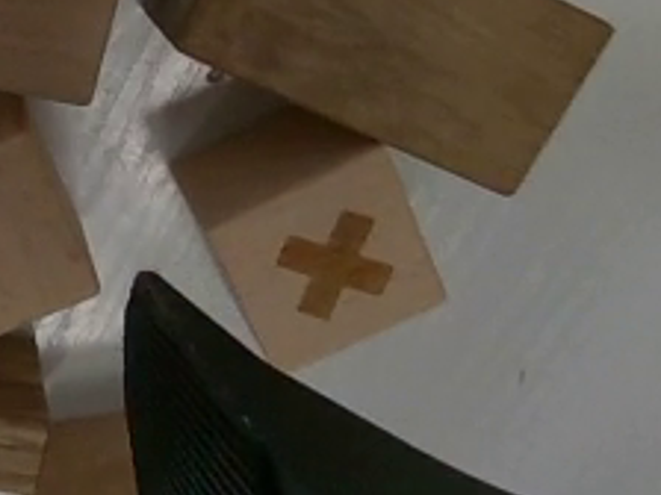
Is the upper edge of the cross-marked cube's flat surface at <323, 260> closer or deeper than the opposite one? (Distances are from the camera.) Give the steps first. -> Normal (right, down, forward): x=0.30, y=0.40, z=-0.87
Result: Closer.
